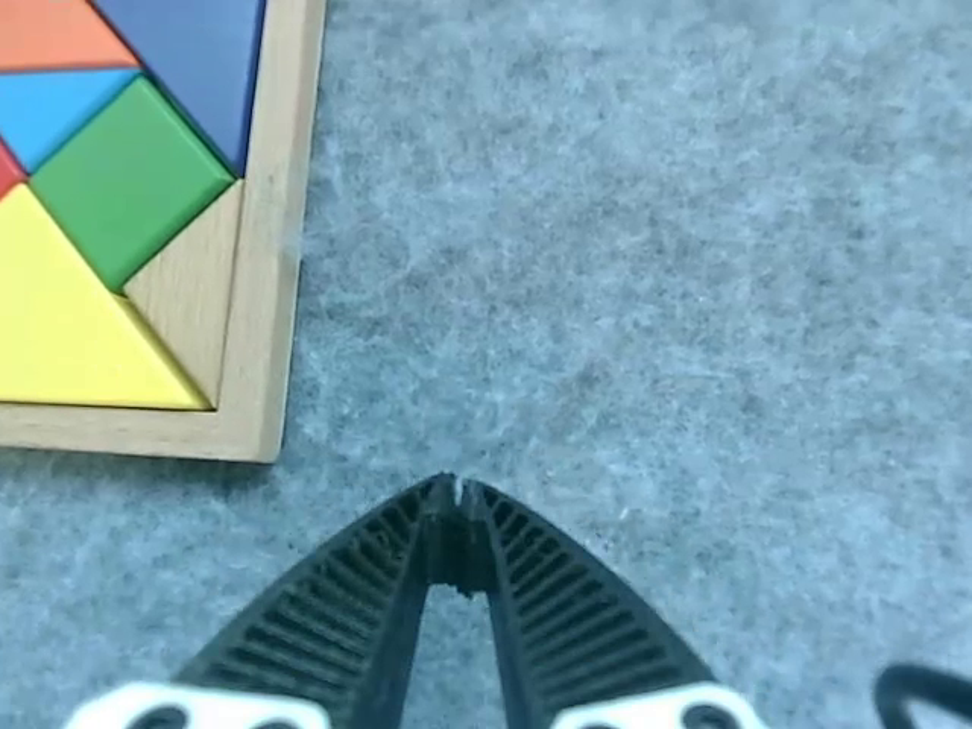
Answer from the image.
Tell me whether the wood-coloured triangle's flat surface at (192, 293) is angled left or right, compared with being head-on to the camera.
Left
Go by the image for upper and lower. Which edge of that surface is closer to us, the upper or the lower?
Lower
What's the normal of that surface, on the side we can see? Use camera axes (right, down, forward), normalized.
[-0.16, -0.15, -0.98]
